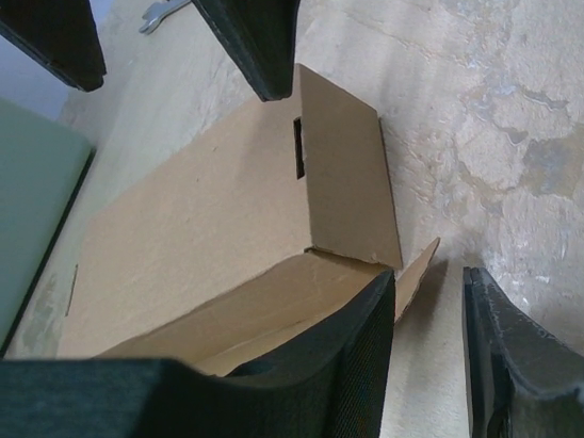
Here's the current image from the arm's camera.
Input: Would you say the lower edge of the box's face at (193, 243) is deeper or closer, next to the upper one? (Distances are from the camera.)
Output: Closer.
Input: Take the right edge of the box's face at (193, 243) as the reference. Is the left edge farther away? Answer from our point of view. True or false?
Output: True.
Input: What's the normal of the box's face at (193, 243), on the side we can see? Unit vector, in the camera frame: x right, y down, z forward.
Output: x=-0.75, y=-0.28, z=-0.60
